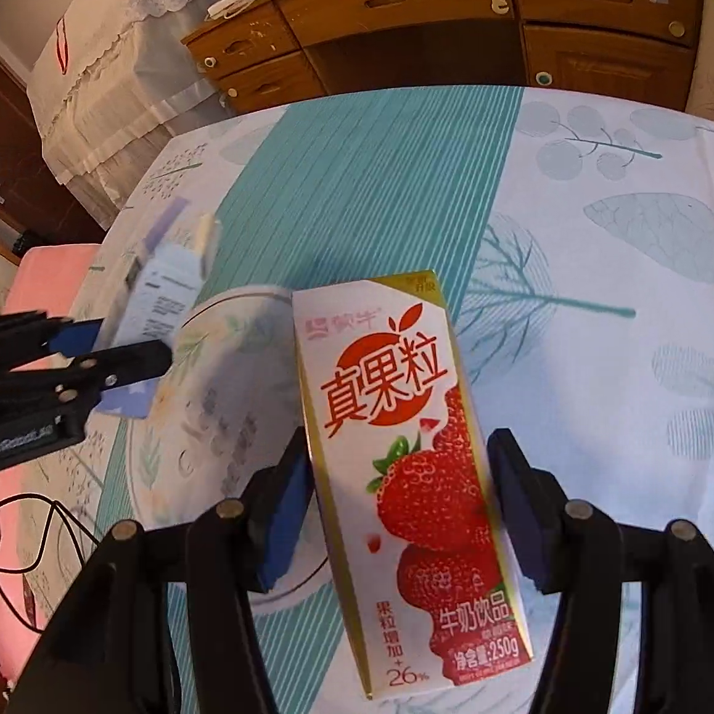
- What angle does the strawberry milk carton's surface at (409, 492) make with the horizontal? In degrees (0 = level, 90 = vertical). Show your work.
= Normal (right, down, forward): (-0.12, -0.38, -0.92)
Up: (-0.40, -0.32, -0.86)
Result: 17 degrees.
